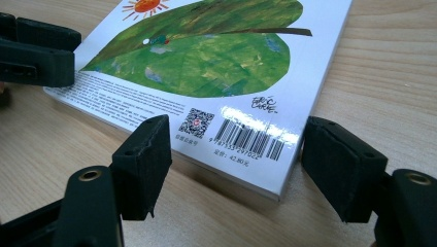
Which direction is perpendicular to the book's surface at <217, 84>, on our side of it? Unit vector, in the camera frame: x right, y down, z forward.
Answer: (-0.23, -0.46, -0.86)
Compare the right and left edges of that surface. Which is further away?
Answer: the left edge
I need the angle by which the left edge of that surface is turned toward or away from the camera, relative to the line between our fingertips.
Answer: 14 degrees away from the camera
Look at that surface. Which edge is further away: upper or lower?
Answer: the upper edge
